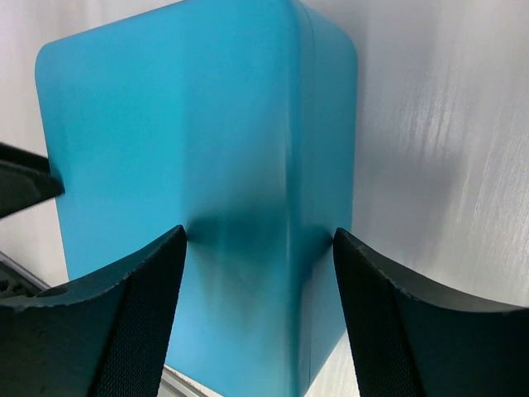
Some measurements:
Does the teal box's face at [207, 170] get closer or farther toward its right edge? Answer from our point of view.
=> closer
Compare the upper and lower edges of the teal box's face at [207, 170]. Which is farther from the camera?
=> lower
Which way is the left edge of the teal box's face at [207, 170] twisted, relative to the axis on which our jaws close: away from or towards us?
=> away
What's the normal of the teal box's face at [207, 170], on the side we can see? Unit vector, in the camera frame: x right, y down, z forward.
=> x=-0.54, y=0.18, z=-0.82
